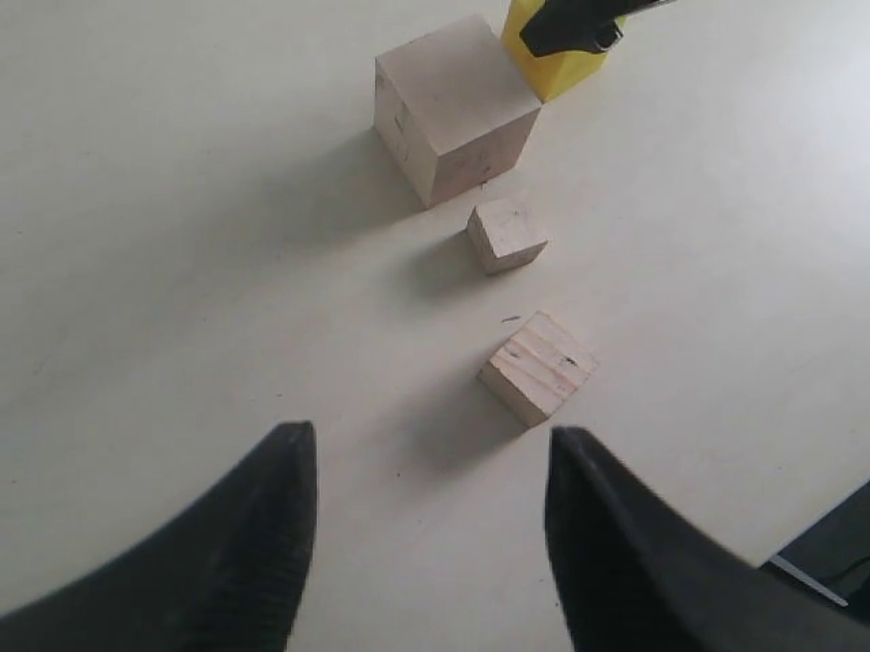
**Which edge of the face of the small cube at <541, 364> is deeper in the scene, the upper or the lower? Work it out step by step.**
Normal (right, down, forward): x=0.10, y=-0.28, z=-0.96
Result: upper

